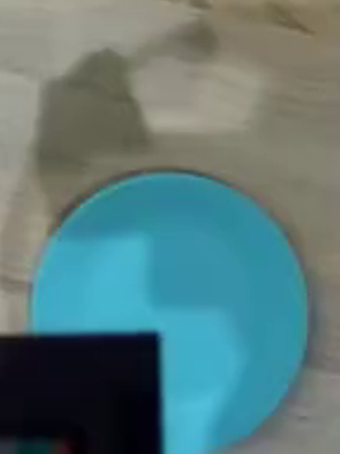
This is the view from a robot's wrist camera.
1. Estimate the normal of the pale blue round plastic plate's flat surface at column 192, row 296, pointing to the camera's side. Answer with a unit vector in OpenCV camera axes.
(-0.01, 0.16, -0.99)
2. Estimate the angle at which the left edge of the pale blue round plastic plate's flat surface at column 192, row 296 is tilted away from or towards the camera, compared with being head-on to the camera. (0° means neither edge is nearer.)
towards the camera by 1°
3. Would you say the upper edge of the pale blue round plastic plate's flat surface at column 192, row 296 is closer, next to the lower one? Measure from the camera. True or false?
true
